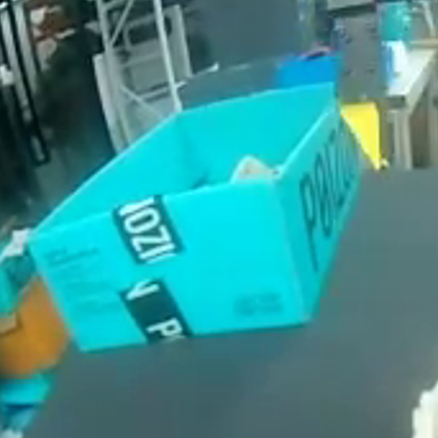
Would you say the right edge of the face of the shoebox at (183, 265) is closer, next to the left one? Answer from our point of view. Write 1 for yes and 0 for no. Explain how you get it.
Normal (right, down, forward): (-0.30, 0.46, -0.84)
Result: 1

